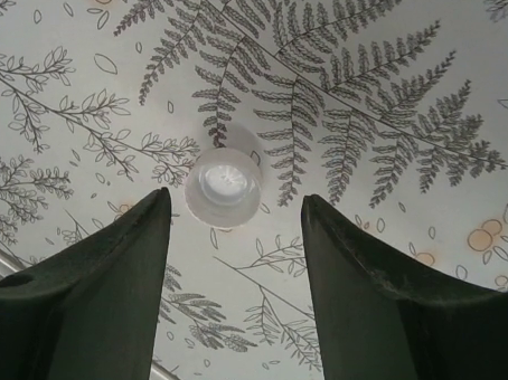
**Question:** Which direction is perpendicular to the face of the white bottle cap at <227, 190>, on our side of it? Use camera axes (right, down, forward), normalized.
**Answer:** (0.04, 0.41, -0.91)

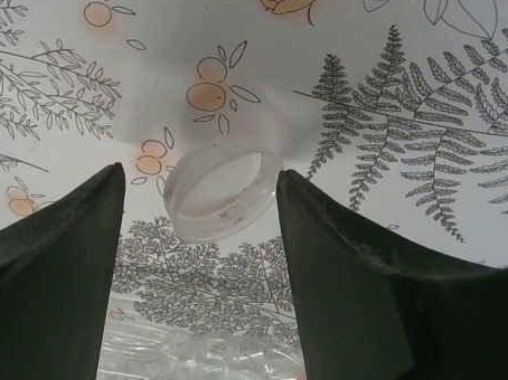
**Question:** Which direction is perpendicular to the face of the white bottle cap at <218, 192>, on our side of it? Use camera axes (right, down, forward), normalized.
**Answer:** (0.00, 0.66, -0.75)

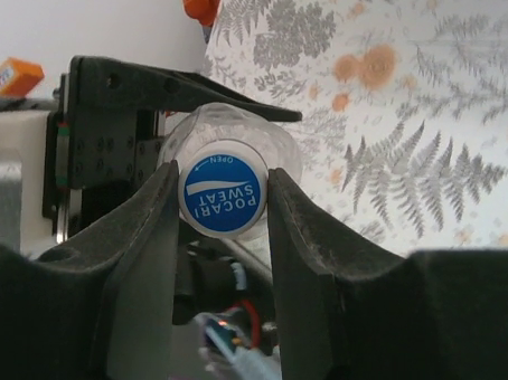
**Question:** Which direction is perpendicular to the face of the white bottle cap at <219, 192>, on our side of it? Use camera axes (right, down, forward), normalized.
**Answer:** (0.01, 0.19, -0.98)

